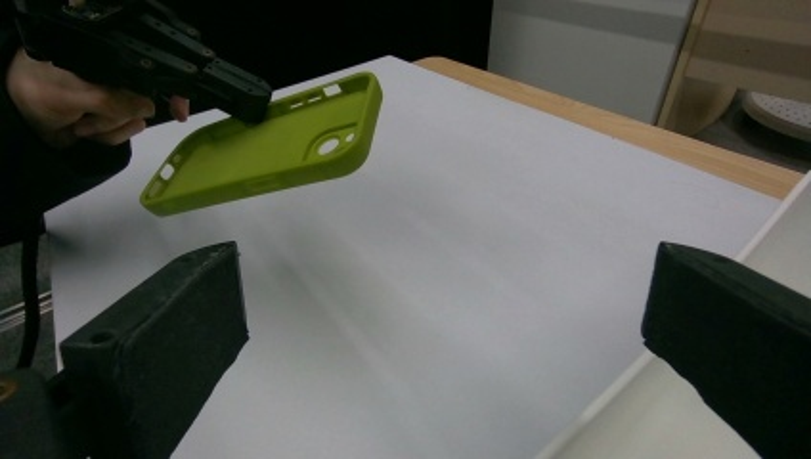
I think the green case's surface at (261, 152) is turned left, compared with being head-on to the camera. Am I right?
Yes
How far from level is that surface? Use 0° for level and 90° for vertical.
19 degrees
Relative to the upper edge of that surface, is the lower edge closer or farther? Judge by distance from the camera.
Closer
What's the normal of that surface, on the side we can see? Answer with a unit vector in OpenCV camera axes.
[-0.37, -0.63, -0.68]
